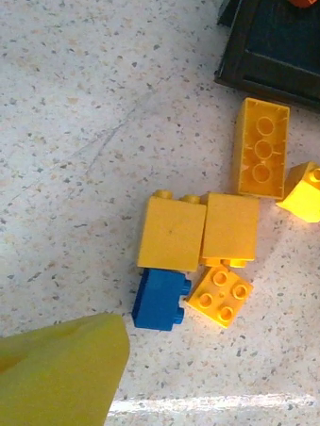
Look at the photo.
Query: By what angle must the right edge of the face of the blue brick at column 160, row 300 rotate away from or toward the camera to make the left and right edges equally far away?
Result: Turn it 5° toward the camera.
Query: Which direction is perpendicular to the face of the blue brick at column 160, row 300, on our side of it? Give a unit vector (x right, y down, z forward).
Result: (0.08, -0.03, -1.00)
